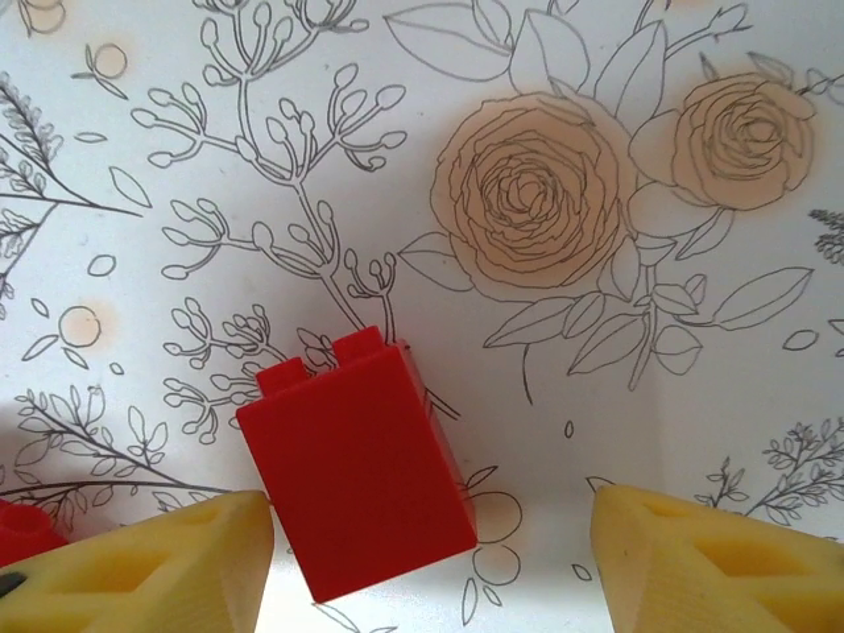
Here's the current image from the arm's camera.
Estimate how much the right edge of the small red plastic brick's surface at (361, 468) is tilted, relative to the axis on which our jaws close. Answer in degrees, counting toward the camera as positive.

3

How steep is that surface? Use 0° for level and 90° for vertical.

2°.

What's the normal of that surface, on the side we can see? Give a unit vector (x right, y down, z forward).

[-0.06, 0.01, -1.00]

